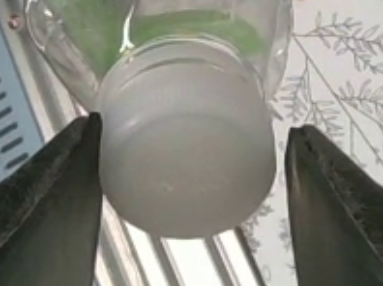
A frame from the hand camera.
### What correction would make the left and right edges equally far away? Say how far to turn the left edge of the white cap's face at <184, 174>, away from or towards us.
turn it away from us by 4°

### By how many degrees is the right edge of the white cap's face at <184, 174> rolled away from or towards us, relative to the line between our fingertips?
away by 5°

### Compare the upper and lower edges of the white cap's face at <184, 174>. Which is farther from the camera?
lower

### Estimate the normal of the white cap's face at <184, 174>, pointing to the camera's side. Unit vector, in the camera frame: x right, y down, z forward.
[0.07, 0.56, -0.82]

